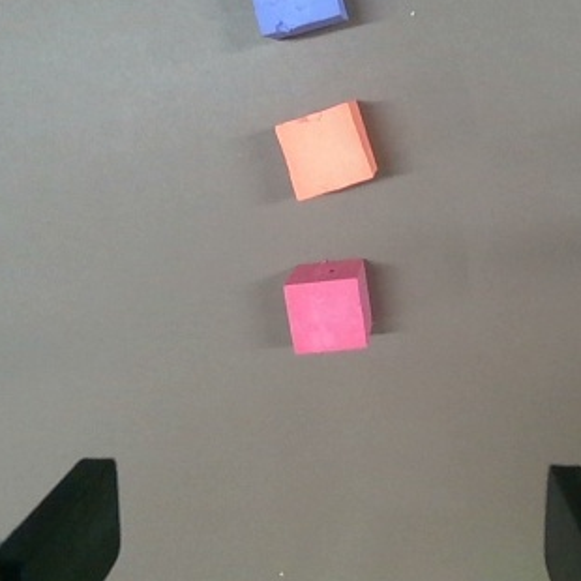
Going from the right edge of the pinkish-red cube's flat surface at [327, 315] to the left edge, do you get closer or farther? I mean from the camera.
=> farther
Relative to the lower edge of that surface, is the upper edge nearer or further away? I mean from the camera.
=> nearer
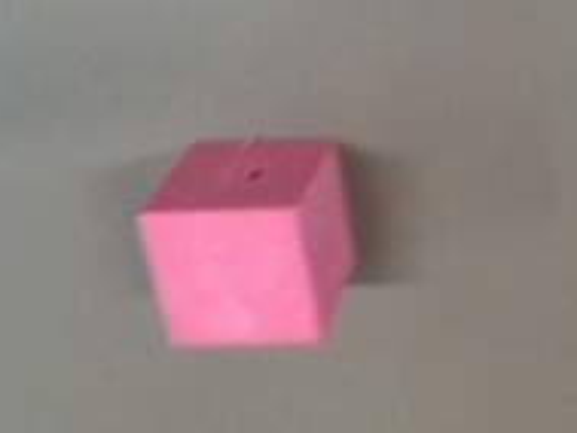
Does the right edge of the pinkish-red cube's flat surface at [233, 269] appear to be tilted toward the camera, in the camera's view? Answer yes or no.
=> yes
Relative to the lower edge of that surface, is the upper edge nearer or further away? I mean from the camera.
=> nearer
